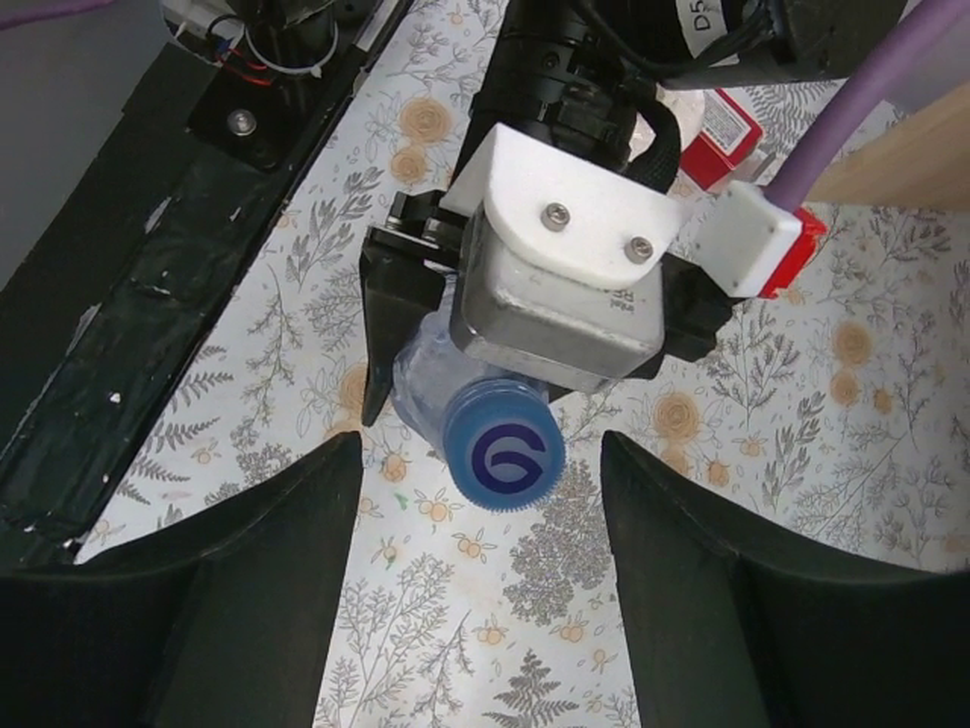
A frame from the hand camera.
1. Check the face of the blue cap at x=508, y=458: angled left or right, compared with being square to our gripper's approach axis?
Right.
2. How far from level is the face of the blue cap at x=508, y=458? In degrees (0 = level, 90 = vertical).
26°.
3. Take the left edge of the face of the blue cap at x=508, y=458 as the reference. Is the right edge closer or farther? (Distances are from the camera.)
Farther.
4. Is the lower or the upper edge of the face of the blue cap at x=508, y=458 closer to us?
Upper.
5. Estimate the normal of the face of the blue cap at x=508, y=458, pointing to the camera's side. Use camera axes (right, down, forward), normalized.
[0.12, 0.27, -0.95]
